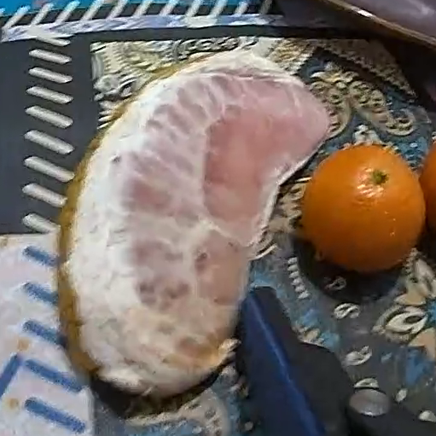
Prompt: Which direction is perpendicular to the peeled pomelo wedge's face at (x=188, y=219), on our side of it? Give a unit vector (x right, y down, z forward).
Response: [0.48, -0.36, -0.80]

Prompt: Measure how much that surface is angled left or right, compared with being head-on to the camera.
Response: Right by 27°

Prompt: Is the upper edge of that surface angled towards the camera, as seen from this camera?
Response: No

